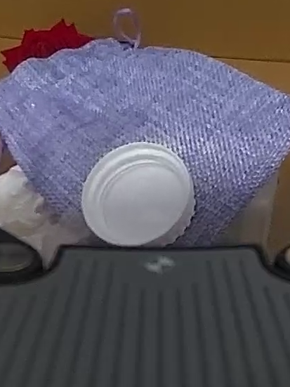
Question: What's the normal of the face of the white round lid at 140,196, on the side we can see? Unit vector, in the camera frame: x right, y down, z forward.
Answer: (0.00, -0.14, -0.99)

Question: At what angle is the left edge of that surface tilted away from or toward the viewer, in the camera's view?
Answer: 0 degrees

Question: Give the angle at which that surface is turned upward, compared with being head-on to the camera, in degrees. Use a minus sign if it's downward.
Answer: 8

